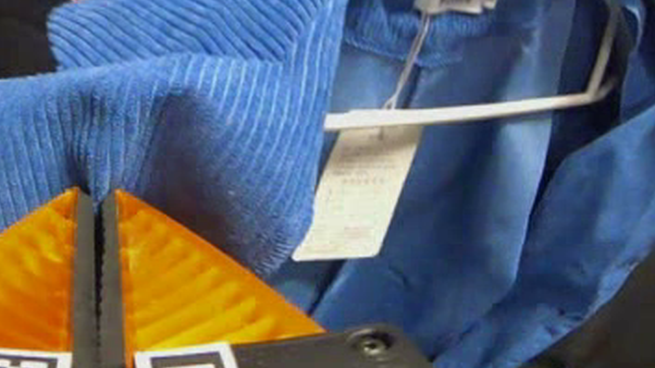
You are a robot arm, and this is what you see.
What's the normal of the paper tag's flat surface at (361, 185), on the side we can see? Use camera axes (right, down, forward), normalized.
[0.43, 0.57, -0.70]
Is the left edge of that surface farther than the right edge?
no
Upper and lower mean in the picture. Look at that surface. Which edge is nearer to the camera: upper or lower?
upper
